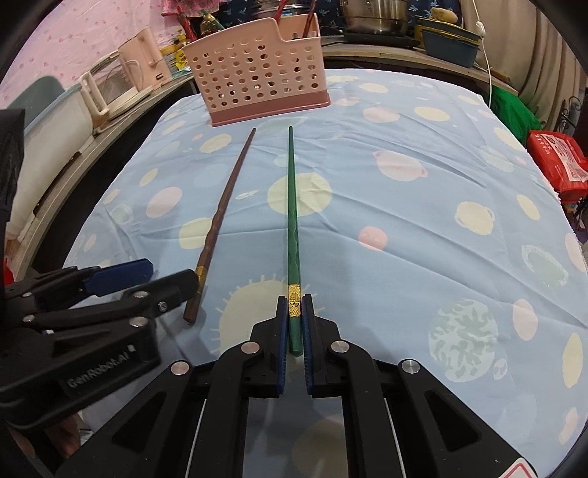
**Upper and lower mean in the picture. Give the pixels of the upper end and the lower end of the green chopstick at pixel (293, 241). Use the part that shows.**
(290, 126) and (296, 357)

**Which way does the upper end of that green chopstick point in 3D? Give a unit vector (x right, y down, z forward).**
[-0.02, -0.79, 0.61]

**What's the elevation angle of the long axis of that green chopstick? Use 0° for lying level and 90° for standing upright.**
2 deg

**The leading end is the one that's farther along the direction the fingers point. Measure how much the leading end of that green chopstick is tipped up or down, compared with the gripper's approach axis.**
39 deg up

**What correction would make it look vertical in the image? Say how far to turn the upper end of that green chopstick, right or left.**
Turn it 1 deg right

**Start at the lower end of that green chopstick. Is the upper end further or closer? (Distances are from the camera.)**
Further

